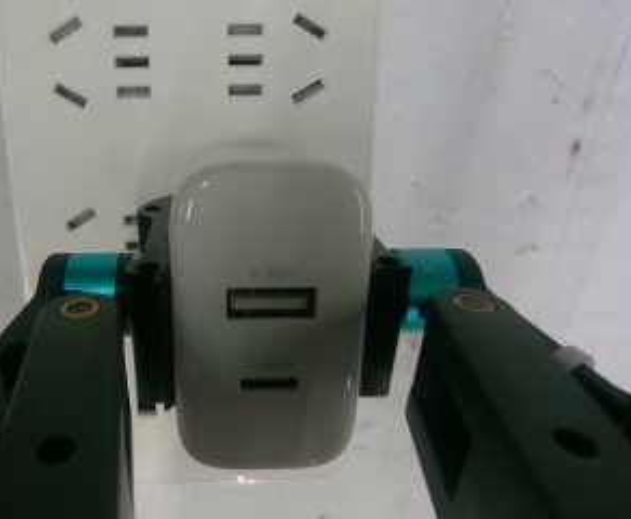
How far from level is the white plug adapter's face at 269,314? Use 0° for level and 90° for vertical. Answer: 1°.
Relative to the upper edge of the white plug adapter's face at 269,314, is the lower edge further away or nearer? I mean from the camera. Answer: Further away.
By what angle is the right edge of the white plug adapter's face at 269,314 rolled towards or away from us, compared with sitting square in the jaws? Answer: 1° towards.
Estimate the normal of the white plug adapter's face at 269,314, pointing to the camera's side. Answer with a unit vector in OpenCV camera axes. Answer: (0.20, 0.27, -0.94)
